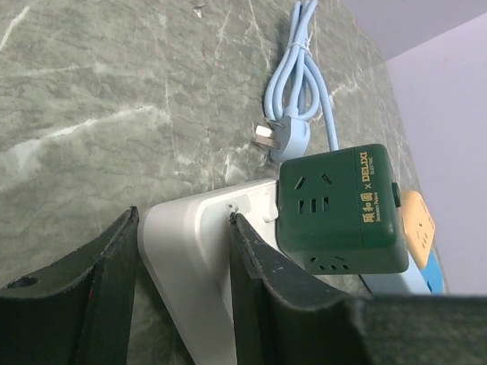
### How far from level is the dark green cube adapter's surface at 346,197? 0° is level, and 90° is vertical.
69 degrees

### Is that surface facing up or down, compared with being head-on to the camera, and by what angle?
up by 25 degrees

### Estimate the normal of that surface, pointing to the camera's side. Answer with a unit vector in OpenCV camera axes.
(-0.31, -0.46, -0.83)

